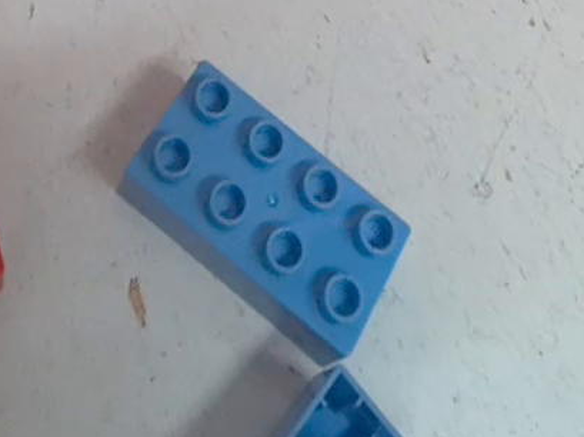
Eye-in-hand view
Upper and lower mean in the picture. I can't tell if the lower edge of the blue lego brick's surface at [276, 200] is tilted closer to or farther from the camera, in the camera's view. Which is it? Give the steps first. Normal (right, down, forward): x=0.24, y=-0.19, z=-0.95
Result: Closer
